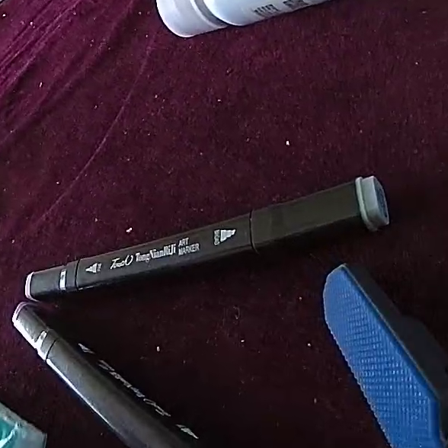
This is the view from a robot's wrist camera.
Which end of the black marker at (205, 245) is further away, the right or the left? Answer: the left end
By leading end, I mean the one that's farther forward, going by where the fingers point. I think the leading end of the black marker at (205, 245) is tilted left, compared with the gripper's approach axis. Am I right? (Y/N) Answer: Y
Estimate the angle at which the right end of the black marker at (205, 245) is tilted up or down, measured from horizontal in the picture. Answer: up by 15°
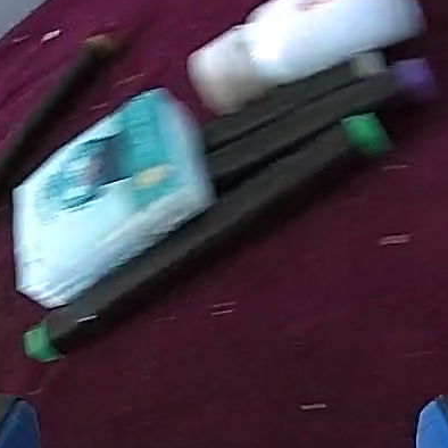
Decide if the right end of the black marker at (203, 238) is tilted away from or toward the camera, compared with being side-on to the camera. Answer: toward the camera
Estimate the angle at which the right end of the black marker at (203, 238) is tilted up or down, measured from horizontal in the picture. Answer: up by 34°
